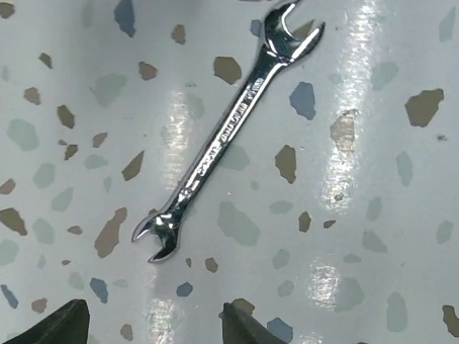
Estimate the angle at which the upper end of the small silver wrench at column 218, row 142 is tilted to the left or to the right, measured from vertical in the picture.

Right by 33 deg.

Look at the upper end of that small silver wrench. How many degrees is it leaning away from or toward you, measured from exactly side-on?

Away by 5 deg.

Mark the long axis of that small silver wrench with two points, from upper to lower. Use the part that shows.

column 307, row 4 and column 144, row 258

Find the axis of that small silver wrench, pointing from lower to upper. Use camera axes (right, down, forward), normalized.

x=0.55, y=-0.83, z=0.04

